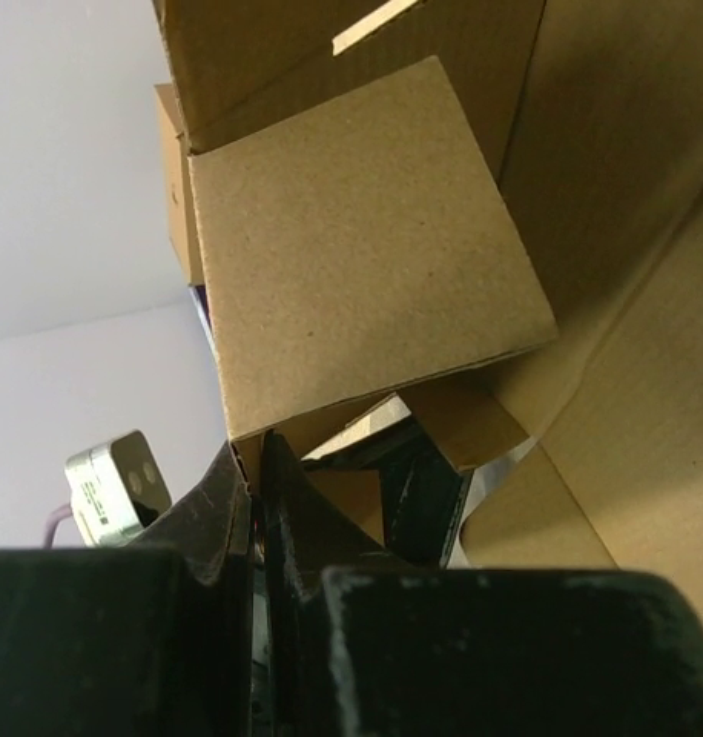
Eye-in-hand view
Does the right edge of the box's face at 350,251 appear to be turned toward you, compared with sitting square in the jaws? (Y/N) Y
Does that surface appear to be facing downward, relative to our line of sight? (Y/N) N
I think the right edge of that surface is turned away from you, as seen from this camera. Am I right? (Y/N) N
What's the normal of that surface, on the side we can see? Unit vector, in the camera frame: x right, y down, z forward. (-0.14, -0.31, -0.94)
